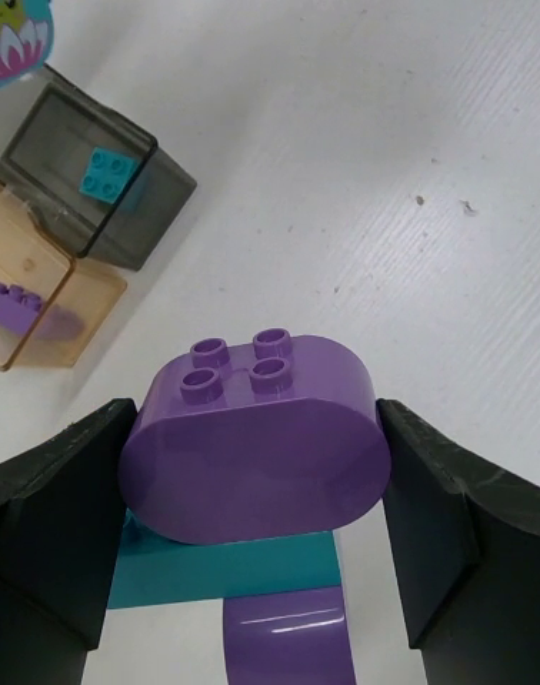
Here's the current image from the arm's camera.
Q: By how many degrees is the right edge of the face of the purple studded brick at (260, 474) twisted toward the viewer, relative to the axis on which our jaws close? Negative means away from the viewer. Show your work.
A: Normal (right, down, forward): [-0.04, 0.40, -0.91]
Line between the fingertips: [1.00, -0.01, -0.01]
Result: 2
